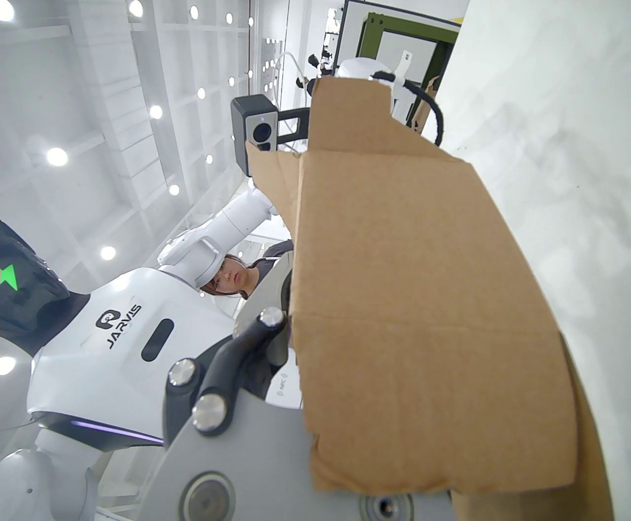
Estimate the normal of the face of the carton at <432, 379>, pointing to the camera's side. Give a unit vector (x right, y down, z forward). (0.05, -0.34, -0.94)
